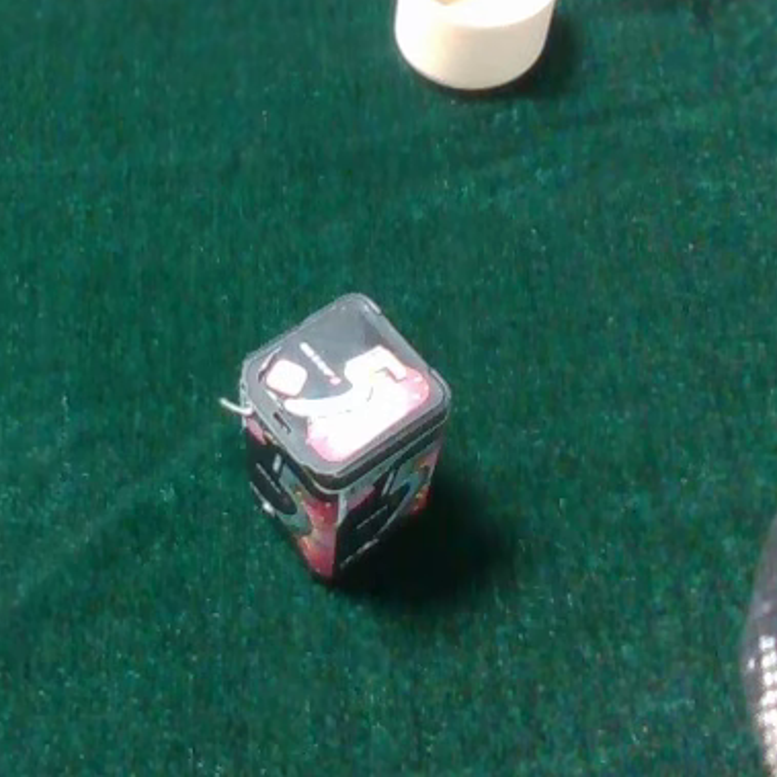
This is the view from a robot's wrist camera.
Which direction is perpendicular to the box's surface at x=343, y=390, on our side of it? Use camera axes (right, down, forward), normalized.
x=0.07, y=-0.45, z=-0.89

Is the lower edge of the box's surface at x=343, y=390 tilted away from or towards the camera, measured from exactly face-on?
Towards the camera.

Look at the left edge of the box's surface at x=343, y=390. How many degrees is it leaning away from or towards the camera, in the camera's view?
Towards the camera by 2 degrees.

